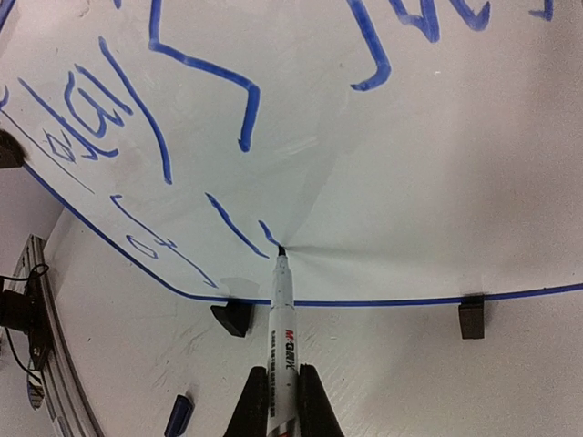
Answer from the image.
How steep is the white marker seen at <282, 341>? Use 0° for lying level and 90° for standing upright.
24°.
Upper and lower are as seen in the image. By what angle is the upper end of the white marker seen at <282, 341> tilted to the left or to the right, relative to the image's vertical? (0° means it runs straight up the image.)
0°.
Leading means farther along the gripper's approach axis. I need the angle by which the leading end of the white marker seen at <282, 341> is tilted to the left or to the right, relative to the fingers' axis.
0°.
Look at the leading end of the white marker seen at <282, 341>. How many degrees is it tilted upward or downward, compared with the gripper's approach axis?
10° upward.
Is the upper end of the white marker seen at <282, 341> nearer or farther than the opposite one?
Farther.
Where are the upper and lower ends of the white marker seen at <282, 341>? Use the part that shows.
<282, 246> and <283, 436>
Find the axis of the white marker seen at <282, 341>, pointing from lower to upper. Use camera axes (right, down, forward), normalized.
[-0.02, -0.59, 0.81]
